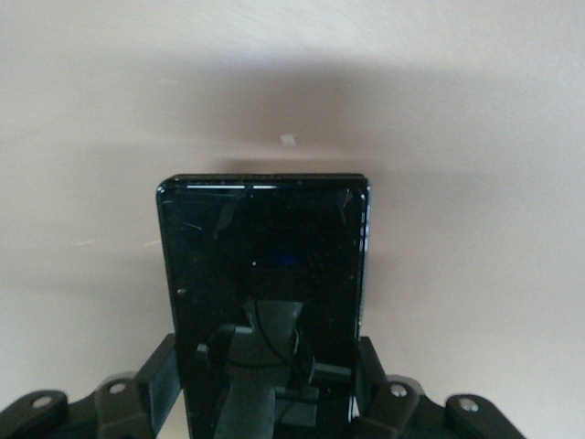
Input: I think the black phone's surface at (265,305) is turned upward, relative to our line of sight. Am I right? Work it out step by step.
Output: Normal (right, down, forward): x=-0.05, y=0.29, z=-0.96
Result: no
